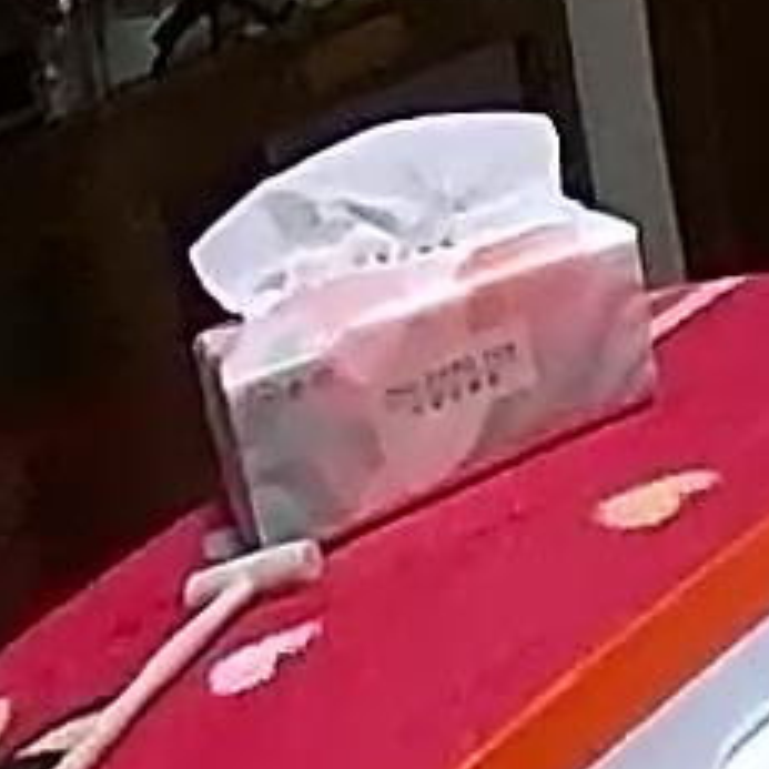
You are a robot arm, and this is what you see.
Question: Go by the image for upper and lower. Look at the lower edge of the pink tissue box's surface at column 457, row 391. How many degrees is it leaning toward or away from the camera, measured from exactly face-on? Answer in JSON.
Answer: {"direction": "away", "degrees": 12}

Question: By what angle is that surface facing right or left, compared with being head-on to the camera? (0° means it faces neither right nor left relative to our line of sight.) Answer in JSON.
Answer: {"direction": "right", "degrees": 15}

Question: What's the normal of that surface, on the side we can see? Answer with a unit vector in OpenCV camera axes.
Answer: x=0.22, y=0.20, z=-0.96

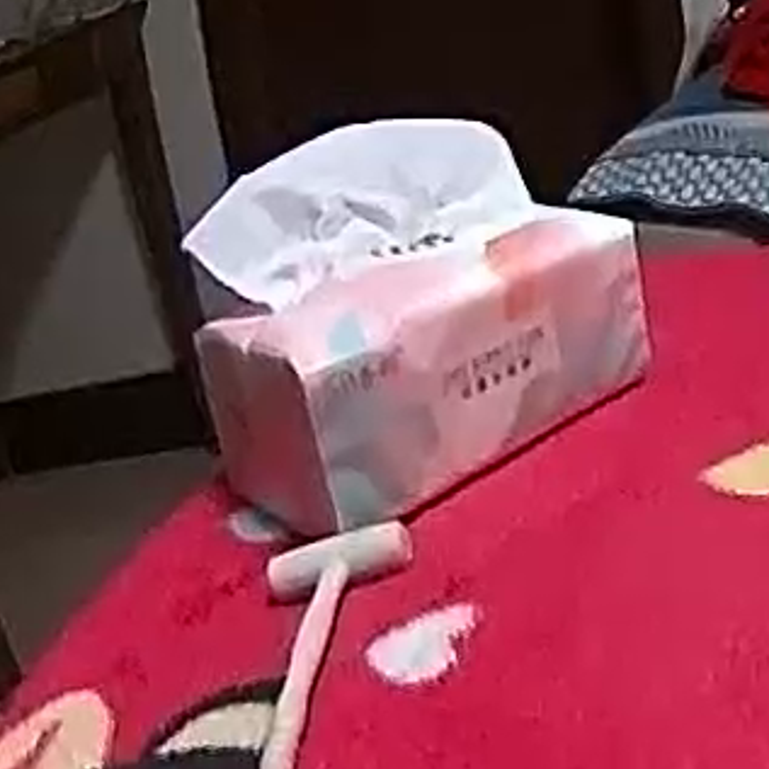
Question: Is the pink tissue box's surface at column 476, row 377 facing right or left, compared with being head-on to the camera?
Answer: Right

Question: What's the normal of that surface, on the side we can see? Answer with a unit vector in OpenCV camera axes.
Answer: x=0.50, y=0.20, z=-0.84

